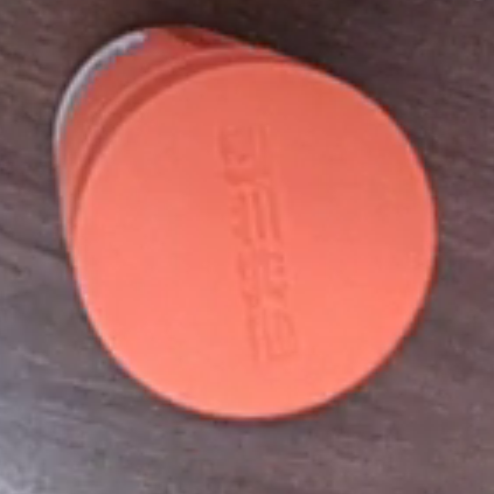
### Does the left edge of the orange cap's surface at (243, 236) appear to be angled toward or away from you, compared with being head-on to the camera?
Toward.

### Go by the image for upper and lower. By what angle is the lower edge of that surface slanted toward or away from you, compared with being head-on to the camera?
12° away.

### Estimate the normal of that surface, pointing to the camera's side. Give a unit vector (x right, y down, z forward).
[0.17, 0.22, -0.96]

